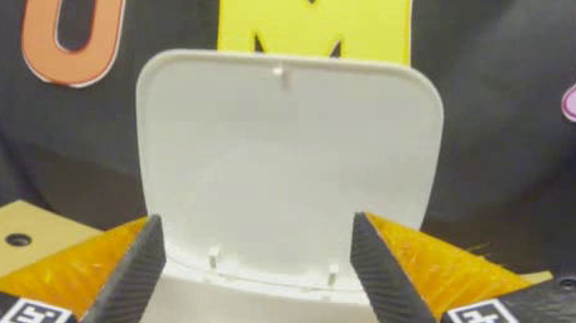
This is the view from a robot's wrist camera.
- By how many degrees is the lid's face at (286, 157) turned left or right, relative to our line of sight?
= 12 deg left
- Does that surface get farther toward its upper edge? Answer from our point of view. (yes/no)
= no
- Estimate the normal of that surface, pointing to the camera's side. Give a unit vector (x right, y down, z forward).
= [-0.18, 0.41, -0.90]
